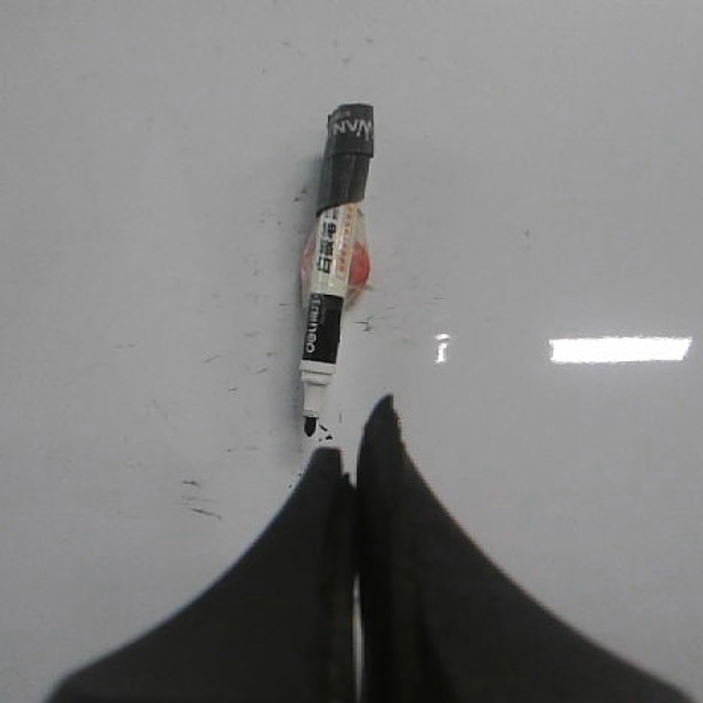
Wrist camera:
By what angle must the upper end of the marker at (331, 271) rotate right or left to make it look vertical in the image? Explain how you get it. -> Ends: upper (355, 103); lower (307, 434)
Result: turn it 8° left
